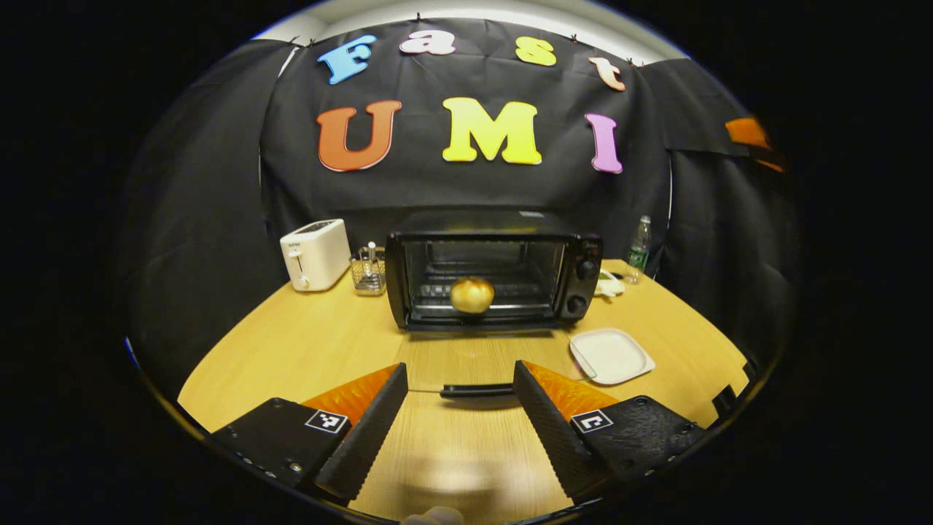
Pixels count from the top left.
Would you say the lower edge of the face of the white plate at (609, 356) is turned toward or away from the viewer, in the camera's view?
Toward.
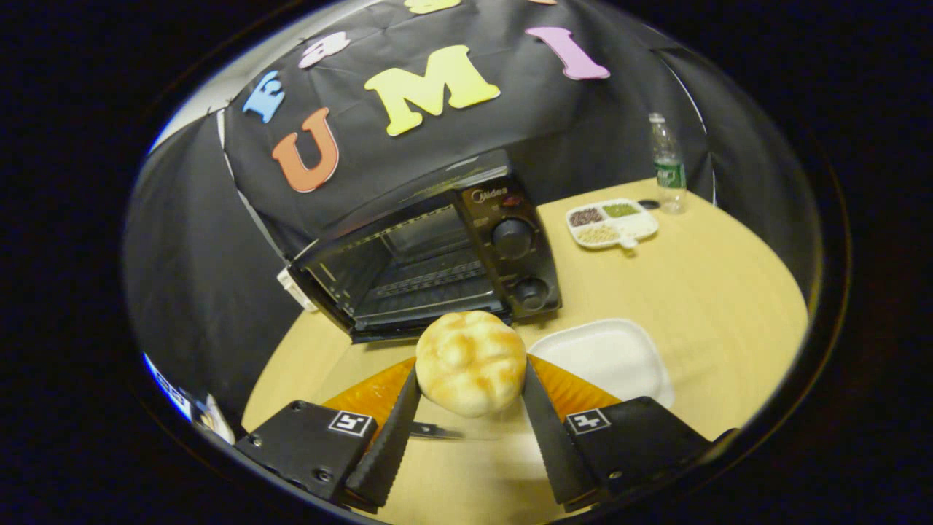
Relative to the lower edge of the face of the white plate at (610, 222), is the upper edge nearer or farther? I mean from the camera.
Farther.
